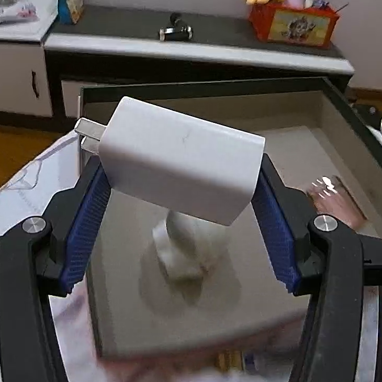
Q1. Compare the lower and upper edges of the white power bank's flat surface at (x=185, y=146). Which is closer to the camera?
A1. lower

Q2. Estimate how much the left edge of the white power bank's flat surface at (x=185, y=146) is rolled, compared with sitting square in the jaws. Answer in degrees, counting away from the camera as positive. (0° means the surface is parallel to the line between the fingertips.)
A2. -2

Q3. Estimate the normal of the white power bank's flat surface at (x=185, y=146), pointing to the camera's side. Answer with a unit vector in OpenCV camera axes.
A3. (0.09, -0.31, -0.95)

